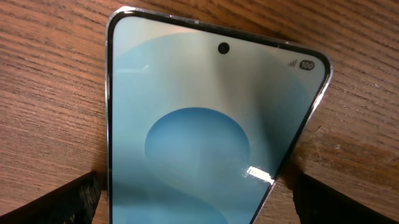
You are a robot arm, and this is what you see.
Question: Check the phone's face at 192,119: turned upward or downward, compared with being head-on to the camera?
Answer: downward

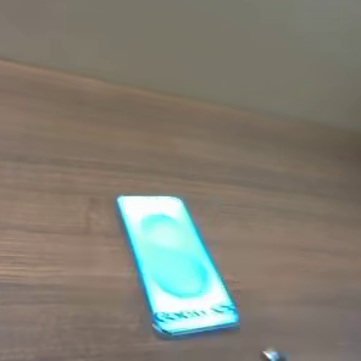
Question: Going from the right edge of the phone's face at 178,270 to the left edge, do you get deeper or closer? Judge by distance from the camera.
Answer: closer

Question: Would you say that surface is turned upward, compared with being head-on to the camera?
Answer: yes

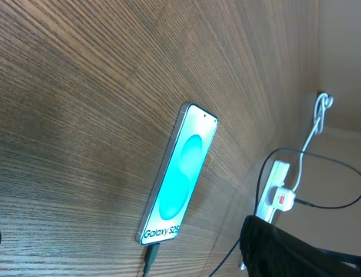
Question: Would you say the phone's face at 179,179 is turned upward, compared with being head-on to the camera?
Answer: no

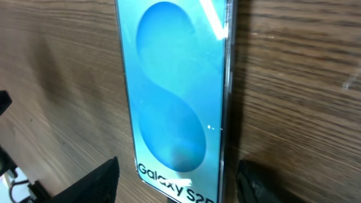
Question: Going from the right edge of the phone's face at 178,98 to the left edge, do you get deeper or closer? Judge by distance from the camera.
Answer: deeper

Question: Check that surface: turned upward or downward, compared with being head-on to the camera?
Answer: downward

